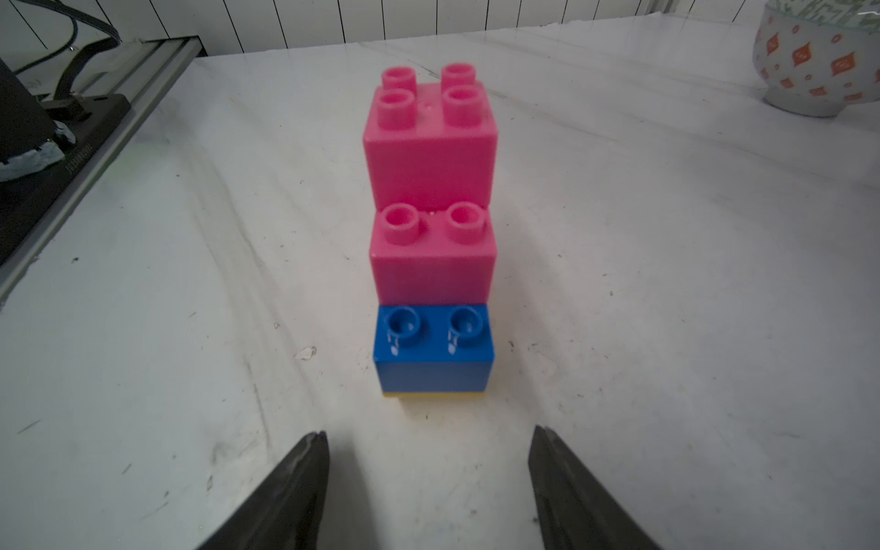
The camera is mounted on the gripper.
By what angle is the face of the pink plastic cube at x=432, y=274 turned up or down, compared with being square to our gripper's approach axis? Down by 20°
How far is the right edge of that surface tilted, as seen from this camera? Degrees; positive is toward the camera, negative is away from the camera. 3
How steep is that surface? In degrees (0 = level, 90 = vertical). 88°
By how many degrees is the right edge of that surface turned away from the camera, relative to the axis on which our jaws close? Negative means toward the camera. -2
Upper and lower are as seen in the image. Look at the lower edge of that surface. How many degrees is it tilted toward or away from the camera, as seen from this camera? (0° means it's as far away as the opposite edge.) Away by 46°
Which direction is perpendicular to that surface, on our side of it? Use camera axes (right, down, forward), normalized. [-0.02, 0.73, -0.69]
